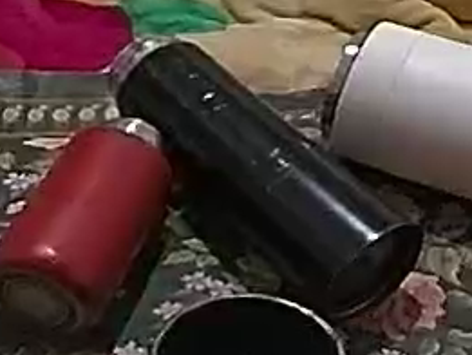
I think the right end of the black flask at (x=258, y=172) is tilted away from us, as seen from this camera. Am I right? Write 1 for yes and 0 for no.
0
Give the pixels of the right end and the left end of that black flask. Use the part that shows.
(x=387, y=296) and (x=132, y=44)
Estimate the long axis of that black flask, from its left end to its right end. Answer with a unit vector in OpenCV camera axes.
[0.57, 0.61, -0.55]
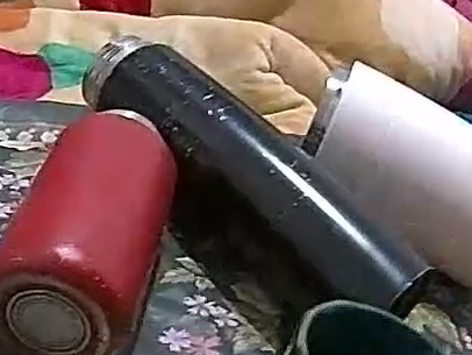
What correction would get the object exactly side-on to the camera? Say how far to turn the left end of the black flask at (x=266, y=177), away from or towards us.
Turn it 26 degrees towards us
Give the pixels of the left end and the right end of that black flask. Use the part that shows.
(x=108, y=45) and (x=412, y=322)
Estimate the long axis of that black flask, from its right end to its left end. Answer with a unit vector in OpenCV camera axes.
[-0.68, -0.60, 0.43]
